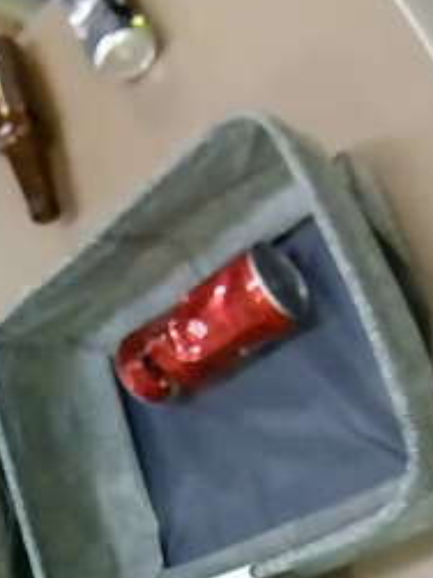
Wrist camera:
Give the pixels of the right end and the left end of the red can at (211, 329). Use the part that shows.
(297, 269) and (126, 389)
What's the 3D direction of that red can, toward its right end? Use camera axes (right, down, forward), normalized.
[0.72, -0.53, -0.46]
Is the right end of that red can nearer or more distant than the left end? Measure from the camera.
nearer
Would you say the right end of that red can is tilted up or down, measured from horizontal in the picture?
up
